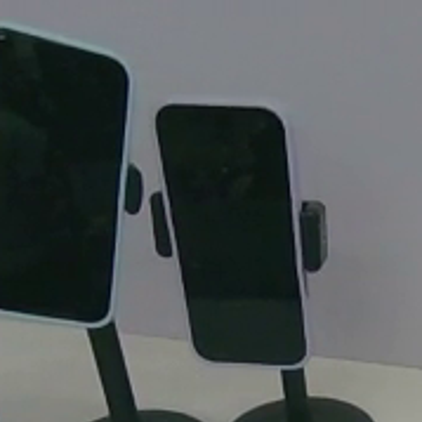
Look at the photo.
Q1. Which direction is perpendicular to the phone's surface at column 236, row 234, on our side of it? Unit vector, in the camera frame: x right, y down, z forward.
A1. x=-0.31, y=0.29, z=-0.91

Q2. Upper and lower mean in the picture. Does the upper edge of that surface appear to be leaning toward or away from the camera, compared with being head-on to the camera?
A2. toward the camera

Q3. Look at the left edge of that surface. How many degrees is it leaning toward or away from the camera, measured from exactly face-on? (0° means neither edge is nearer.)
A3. away from the camera by 18 deg

